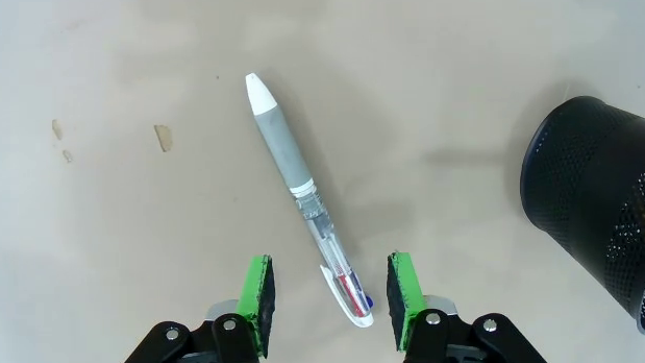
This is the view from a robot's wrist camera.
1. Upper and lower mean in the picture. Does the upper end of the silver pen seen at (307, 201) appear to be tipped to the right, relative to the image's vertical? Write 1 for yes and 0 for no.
0
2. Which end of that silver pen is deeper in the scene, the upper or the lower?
the lower end
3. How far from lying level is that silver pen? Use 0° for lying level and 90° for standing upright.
2°
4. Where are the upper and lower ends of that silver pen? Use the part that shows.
(251, 73) and (364, 328)
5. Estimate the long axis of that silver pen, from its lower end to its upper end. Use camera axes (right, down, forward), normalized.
[-0.35, -0.85, -0.39]
